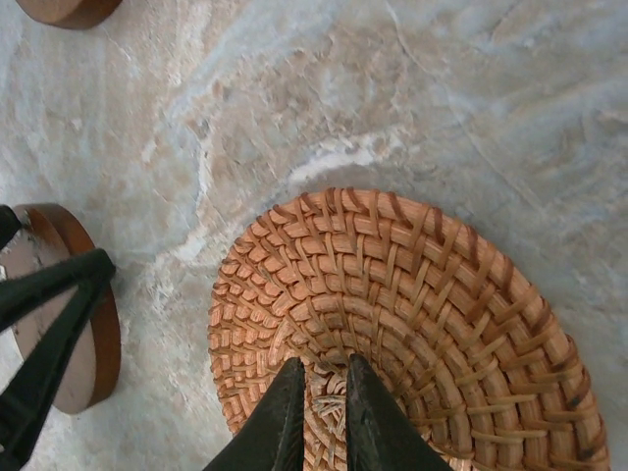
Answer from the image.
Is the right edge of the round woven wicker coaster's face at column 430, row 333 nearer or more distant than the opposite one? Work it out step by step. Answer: Normal (right, down, forward): x=-0.59, y=0.13, z=-0.80
Result: nearer
